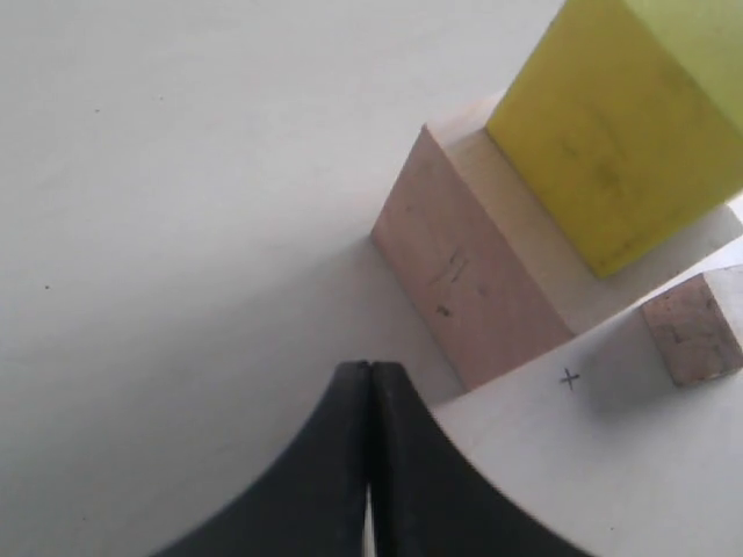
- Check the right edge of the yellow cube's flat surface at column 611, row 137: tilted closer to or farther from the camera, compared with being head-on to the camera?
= closer to the camera
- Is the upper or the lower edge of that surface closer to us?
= the upper edge
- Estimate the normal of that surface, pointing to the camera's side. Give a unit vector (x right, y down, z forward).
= x=-0.83, y=0.40, z=-0.39
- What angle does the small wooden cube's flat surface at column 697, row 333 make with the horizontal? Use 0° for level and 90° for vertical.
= 89 degrees
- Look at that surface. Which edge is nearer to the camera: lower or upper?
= the upper edge
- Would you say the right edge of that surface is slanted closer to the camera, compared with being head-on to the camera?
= yes
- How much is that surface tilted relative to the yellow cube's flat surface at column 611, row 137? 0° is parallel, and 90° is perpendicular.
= 16 degrees
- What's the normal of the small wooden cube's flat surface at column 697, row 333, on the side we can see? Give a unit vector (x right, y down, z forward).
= x=-0.93, y=0.16, z=-0.33
